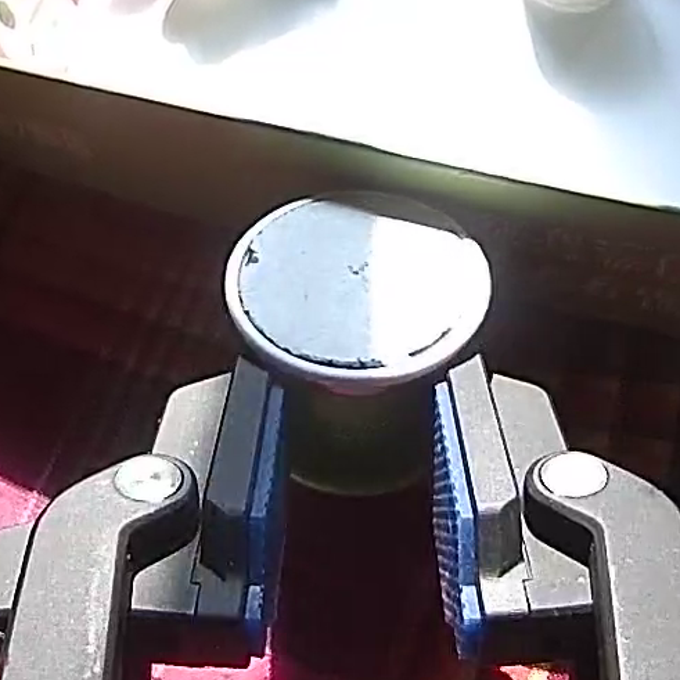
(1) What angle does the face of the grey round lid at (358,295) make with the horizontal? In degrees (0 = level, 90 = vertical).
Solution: 8°
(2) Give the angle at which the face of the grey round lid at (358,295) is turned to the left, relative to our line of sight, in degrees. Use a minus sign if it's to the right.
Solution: 4
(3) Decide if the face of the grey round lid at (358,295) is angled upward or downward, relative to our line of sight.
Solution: Up
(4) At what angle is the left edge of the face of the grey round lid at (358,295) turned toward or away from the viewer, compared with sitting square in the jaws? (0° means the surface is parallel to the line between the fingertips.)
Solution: 4° away
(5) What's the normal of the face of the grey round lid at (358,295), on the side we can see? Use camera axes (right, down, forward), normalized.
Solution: x=-0.07, y=-0.54, z=-0.84
